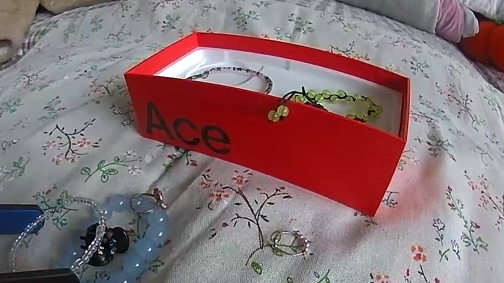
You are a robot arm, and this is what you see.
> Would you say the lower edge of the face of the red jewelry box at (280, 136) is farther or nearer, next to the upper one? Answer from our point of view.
Farther.
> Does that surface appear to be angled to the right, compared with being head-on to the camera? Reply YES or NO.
NO
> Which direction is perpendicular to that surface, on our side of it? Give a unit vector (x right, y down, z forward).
[-0.44, 0.55, -0.71]
